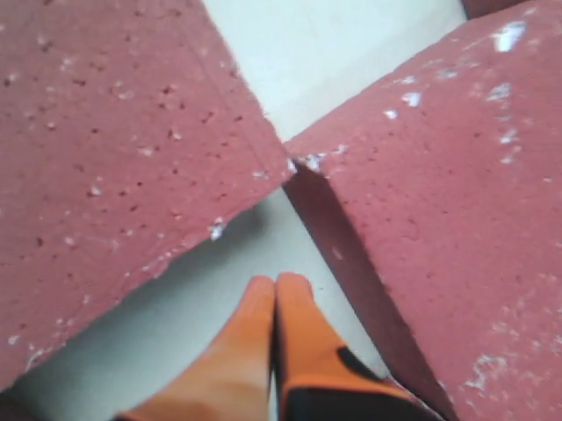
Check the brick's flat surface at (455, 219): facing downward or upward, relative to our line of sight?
down

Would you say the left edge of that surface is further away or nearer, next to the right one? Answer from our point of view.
nearer

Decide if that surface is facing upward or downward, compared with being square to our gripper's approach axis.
up

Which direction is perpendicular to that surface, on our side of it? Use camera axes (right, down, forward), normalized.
(0.38, 0.16, -0.91)

